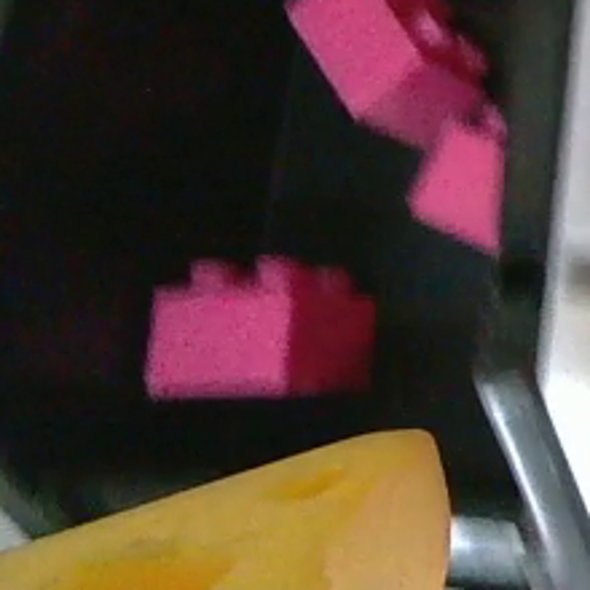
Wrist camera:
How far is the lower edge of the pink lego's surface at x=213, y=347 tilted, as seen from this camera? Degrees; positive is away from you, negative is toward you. -4
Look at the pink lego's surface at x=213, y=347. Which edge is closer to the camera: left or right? The right edge
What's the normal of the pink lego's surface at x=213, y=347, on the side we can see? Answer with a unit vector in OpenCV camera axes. (-0.57, -0.09, -0.82)
